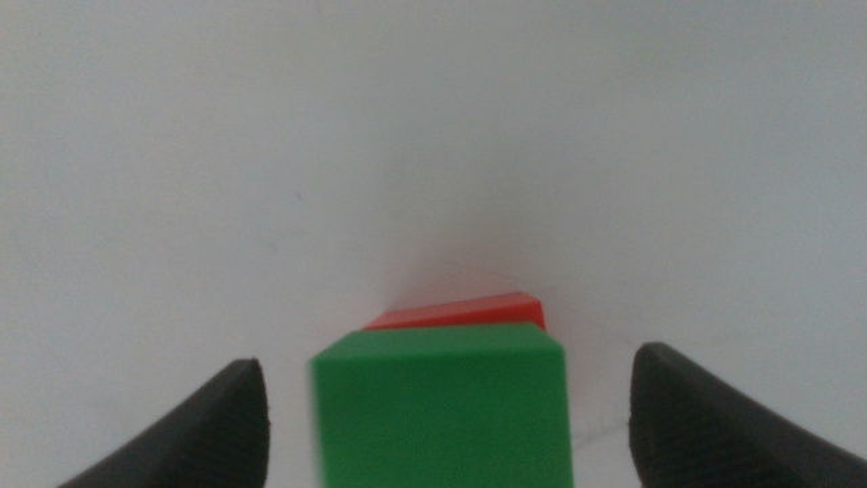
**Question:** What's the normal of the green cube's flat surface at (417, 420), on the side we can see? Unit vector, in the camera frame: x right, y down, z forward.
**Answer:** x=-0.04, y=-0.05, z=-1.00

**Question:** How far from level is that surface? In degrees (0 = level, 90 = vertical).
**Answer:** 2 degrees.

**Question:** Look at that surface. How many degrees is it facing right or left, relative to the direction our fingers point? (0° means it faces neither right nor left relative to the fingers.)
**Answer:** Left by 2 degrees.

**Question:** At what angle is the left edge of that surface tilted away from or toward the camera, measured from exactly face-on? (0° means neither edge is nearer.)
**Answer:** Away by 4 degrees.

